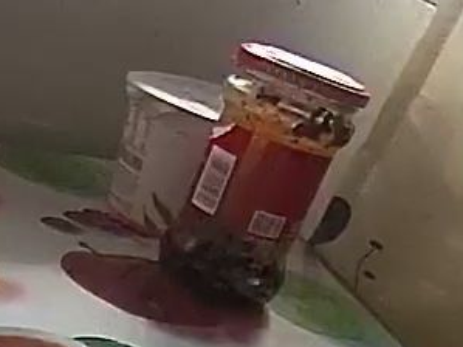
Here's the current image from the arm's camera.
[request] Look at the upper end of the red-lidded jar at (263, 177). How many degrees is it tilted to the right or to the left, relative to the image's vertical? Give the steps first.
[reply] Ends: upper (315, 61); lower (211, 295)
Result: to the right by 24°
